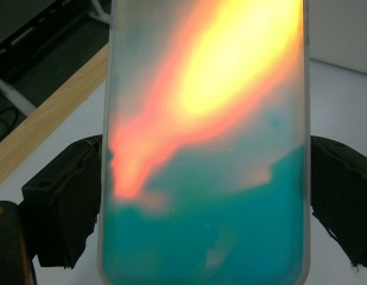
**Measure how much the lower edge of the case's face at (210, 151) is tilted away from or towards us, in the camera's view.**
0 degrees

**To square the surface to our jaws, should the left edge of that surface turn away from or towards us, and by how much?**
turn it 3 degrees towards us

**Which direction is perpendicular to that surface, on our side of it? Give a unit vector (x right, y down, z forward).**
(-0.05, -0.03, -1.00)

